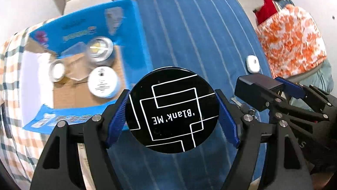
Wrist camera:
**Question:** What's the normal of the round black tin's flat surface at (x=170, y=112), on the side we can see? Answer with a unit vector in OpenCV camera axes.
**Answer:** (0.06, 0.23, -0.97)

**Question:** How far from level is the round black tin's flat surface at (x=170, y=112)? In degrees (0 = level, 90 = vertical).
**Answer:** 19 deg

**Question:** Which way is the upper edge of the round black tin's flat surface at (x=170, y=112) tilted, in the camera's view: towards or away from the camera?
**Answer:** towards

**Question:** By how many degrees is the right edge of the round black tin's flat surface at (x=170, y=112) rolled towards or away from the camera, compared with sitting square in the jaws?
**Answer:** 4 deg away

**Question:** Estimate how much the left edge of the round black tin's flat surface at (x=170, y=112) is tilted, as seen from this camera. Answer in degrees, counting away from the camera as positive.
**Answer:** -5

